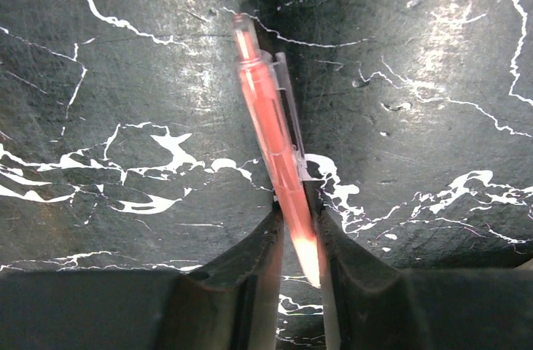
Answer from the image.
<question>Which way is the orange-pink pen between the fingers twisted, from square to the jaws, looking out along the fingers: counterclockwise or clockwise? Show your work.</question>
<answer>Ends: upper (239,14); lower (317,286)
Axis, lower to upper (right, down, forward): x=-0.25, y=-0.76, z=-0.60
Fingers: x=0.08, y=-0.76, z=0.64
Result: Counterclockwise.</answer>
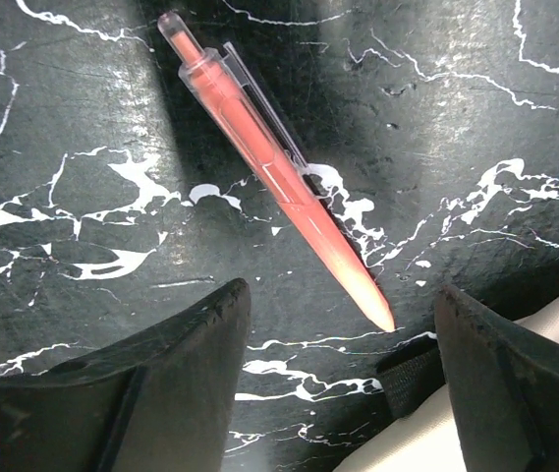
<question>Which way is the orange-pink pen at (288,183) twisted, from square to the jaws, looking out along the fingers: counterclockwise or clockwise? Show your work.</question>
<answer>Ends: upper (171,9); lower (389,332)
Axis, lower to upper (right, down, forward): x=-0.49, y=-0.64, z=-0.59
Fingers: x=0.10, y=-0.76, z=0.64
Result: Counterclockwise.</answer>
